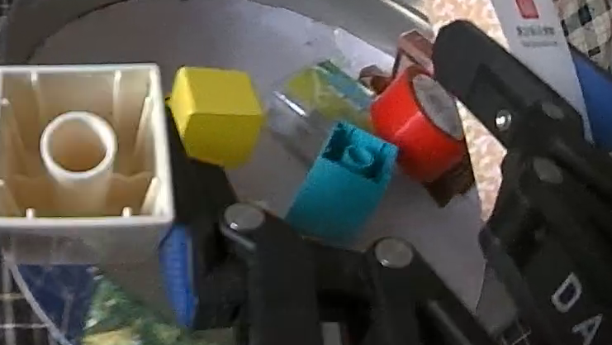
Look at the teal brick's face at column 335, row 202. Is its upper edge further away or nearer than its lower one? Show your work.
Normal (right, down, forward): x=-0.26, y=0.55, z=-0.79
Result: nearer
